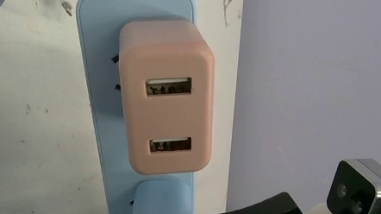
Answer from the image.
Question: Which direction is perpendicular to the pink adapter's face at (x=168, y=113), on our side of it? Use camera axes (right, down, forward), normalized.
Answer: (0.13, 0.31, -0.94)

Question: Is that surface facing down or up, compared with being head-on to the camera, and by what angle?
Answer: Down by 19°.

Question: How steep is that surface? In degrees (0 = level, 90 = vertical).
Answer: 59°.

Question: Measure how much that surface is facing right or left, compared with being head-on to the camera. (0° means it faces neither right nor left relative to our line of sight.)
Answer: Right by 4°.

